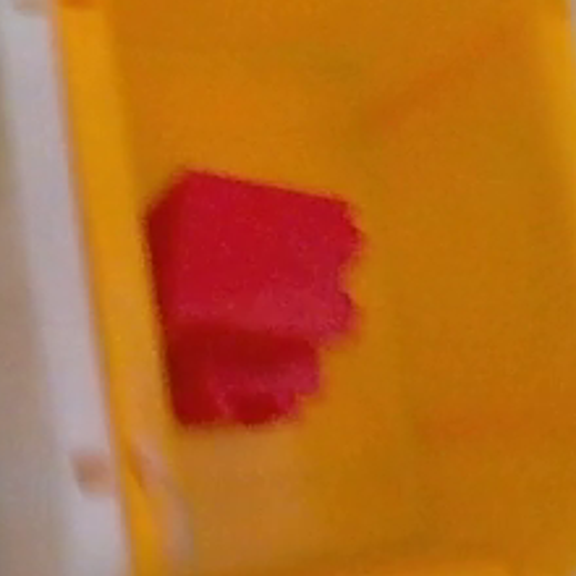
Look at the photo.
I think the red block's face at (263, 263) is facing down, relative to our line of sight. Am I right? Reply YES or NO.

NO

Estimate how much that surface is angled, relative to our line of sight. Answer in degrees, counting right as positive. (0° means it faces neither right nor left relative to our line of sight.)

25

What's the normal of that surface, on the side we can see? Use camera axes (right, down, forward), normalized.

[0.44, -0.21, -0.87]

